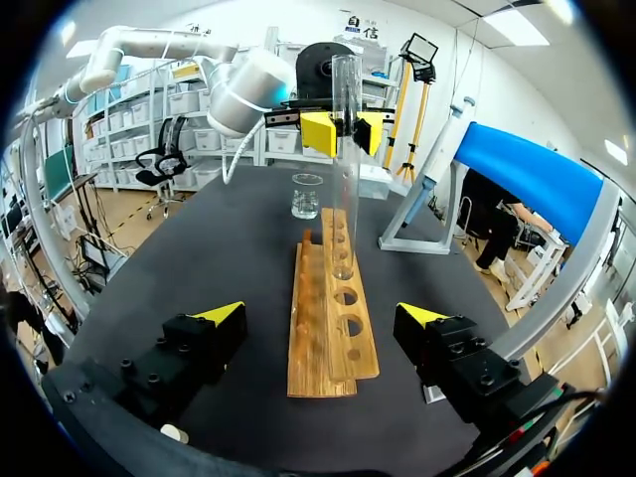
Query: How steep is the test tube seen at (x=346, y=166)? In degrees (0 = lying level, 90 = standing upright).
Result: 82 deg
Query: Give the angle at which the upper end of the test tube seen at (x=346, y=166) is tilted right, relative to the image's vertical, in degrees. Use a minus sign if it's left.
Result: 1
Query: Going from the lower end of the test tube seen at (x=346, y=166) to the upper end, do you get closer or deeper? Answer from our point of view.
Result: Closer
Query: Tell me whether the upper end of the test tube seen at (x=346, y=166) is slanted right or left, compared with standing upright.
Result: Left
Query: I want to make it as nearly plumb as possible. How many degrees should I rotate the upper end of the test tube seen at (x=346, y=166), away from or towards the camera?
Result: 0 deg
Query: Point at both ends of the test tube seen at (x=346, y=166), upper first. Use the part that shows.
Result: (x=345, y=54) and (x=342, y=279)
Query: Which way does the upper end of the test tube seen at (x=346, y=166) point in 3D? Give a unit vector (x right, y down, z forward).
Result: x=-0.04, y=-0.84, z=-0.55
